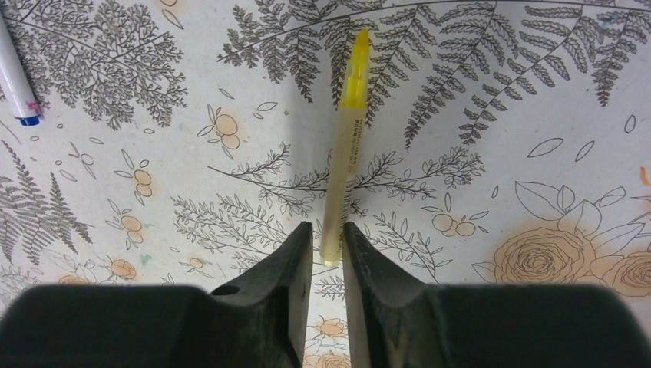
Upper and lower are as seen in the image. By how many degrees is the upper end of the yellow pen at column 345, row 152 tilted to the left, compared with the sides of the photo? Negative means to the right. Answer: -9
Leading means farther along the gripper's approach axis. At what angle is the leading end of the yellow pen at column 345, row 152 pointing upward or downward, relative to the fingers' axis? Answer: 70 degrees up.
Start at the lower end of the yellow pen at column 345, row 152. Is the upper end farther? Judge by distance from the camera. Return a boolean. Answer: False
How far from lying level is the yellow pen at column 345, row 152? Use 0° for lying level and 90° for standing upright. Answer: 1 degree.
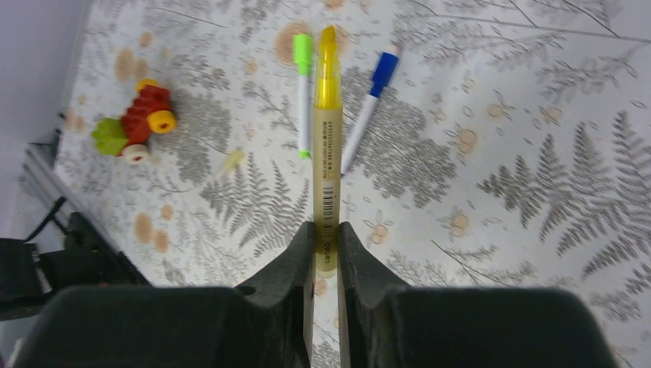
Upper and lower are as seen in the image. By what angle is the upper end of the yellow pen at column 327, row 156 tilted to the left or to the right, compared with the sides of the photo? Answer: 1 degree right.
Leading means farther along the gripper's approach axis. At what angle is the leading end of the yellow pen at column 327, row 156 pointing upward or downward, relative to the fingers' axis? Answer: 66 degrees up.
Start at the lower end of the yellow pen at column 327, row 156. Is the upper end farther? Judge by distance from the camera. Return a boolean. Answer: False
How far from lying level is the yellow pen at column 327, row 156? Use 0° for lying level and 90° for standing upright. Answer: 21 degrees.
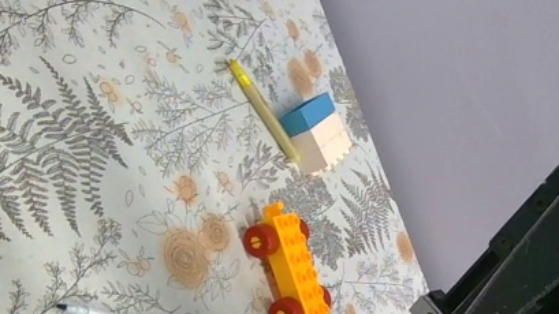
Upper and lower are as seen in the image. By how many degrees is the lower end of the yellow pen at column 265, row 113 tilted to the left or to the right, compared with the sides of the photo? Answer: 33 degrees right.
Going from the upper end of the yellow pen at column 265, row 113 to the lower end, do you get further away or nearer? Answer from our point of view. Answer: Further away.
